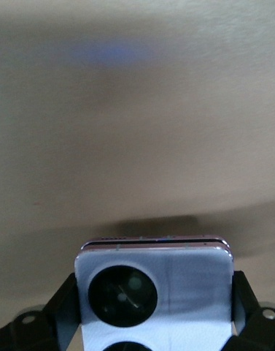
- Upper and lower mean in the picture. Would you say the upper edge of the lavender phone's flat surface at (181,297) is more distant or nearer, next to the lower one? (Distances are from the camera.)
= Nearer
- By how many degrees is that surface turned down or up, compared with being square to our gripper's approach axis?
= Down by 2 degrees
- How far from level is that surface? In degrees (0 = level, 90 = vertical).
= 19 degrees
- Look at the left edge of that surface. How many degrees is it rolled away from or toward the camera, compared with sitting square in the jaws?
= 0 degrees
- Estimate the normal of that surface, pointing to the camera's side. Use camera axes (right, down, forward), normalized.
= [-0.13, 0.15, -0.98]
